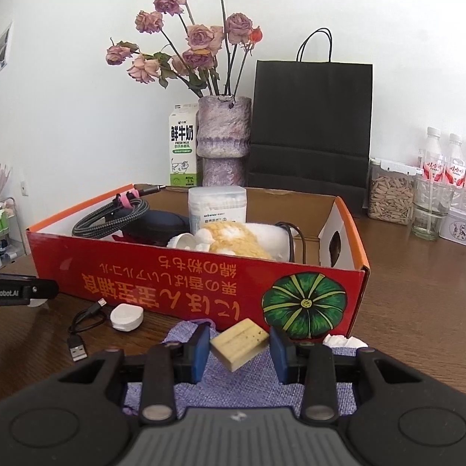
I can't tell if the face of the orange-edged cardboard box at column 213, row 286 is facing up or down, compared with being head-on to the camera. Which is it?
down
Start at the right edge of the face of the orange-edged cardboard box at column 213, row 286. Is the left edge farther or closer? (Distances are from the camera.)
farther
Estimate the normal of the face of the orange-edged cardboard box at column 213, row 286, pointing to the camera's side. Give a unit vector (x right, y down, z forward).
[-0.26, 0.37, -0.89]
